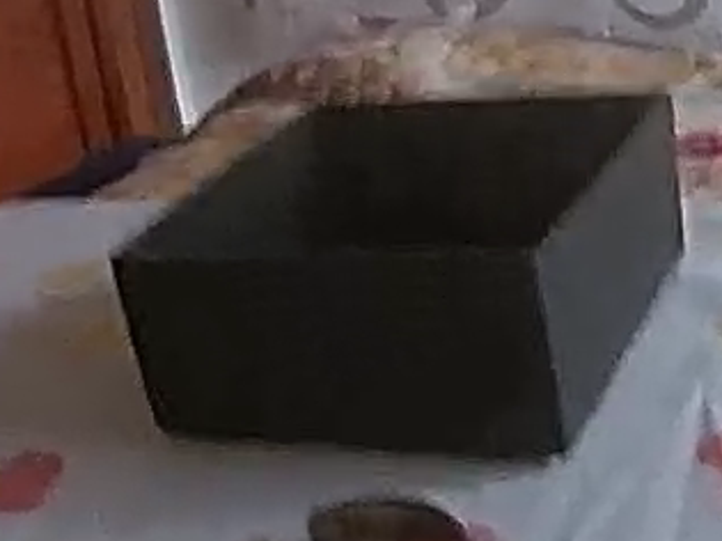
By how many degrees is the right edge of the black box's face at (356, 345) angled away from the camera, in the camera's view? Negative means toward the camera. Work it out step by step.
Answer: Normal (right, down, forward): x=-0.42, y=0.44, z=-0.80
Result: -28
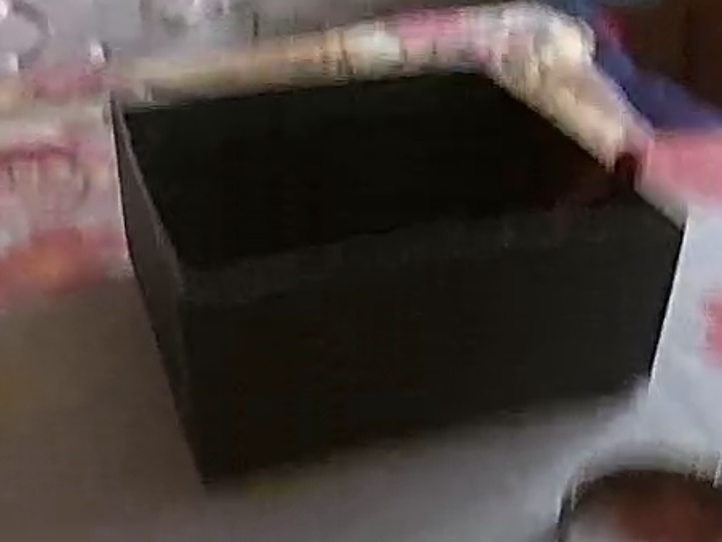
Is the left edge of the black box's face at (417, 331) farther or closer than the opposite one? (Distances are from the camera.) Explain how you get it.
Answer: Normal (right, down, forward): x=0.33, y=0.48, z=-0.81
Result: Closer
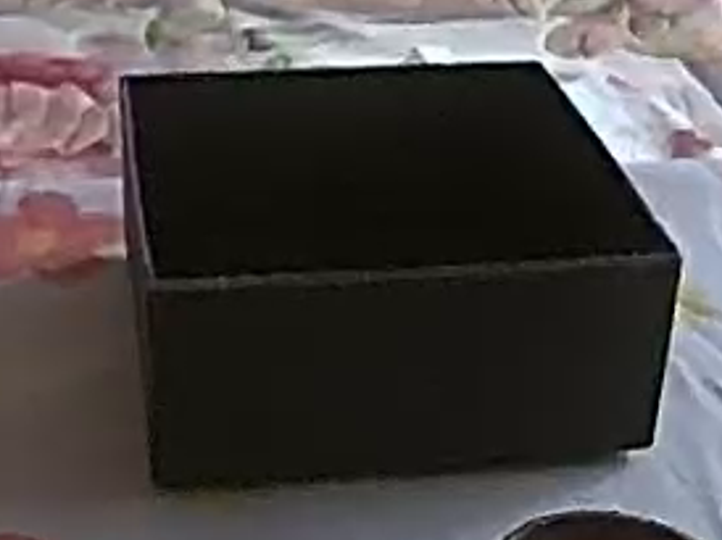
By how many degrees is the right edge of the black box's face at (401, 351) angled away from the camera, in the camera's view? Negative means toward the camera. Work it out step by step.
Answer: Normal (right, down, forward): x=0.17, y=0.49, z=-0.85
Result: 13
